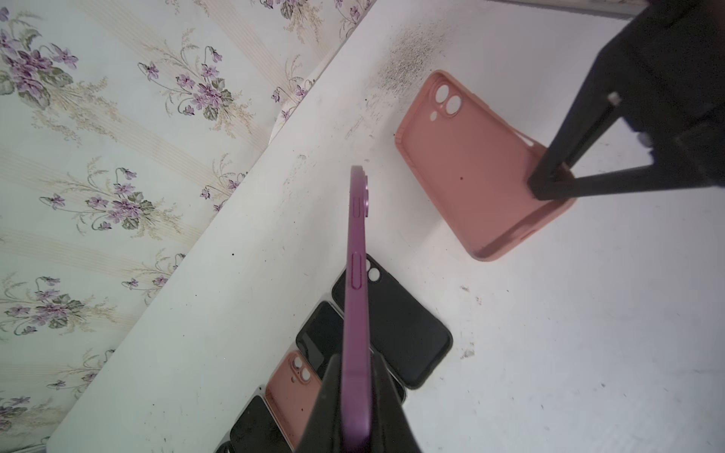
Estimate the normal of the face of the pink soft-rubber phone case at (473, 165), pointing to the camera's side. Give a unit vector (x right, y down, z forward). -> x=-0.80, y=0.07, z=-0.60
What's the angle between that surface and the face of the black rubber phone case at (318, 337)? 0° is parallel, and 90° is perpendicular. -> 37°
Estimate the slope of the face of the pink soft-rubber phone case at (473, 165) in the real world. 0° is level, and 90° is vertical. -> 36°
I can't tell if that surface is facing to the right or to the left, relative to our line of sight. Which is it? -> Left
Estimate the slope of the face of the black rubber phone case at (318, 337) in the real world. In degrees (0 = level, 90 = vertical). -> 4°
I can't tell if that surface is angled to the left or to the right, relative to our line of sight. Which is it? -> Left
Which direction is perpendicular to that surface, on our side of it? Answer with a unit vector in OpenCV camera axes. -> x=-0.35, y=-0.25, z=-0.90
